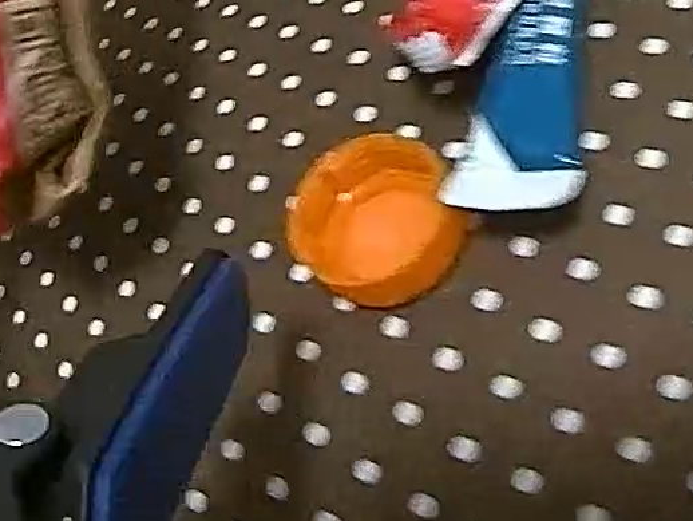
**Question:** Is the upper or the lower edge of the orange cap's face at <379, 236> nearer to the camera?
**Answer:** The lower edge.

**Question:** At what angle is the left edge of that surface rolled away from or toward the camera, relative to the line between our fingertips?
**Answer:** 20 deg away from the camera.

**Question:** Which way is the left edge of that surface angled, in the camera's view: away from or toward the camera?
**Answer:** Away from the camera.

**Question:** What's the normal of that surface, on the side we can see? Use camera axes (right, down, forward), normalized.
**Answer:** [-0.46, -0.44, -0.77]

